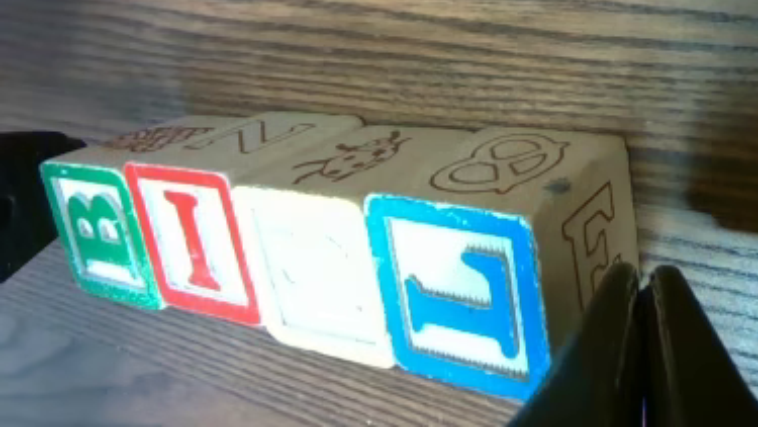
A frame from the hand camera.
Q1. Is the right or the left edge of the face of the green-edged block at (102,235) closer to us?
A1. right

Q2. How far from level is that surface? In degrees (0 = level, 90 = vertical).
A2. 1 deg

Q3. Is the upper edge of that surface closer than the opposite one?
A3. yes

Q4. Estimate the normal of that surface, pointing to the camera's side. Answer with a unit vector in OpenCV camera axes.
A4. (-0.68, 0.40, -0.62)

